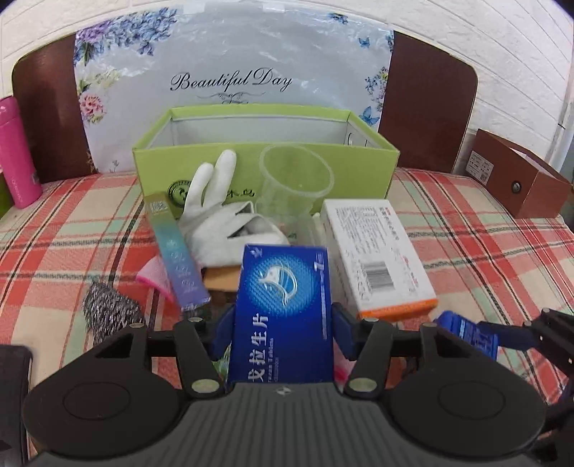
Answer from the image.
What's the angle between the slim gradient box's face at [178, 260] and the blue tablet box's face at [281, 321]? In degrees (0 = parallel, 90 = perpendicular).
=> 9°
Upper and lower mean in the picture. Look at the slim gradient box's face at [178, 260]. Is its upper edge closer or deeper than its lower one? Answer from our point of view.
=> Deeper
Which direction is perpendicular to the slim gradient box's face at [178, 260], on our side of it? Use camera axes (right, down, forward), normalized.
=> [0.12, -0.75, -0.65]
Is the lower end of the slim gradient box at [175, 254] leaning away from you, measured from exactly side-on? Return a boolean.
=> False
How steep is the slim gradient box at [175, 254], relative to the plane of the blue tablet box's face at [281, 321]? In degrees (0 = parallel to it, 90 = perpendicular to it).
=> 5°
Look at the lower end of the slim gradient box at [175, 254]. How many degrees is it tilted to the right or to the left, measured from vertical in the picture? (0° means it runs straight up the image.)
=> 21° to the right
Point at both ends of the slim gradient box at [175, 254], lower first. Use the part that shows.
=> [197, 307] and [156, 200]
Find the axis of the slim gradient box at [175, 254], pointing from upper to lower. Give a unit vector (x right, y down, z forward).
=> [0.53, 0.60, -0.60]
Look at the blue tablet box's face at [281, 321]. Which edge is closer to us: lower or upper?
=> The lower edge
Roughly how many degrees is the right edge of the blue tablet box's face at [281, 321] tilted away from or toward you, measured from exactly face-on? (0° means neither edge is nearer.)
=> 2° away from me
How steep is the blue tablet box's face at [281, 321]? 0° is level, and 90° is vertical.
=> 6°
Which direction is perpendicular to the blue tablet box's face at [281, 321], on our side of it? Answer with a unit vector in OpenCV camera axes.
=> [0.05, -0.66, -0.75]
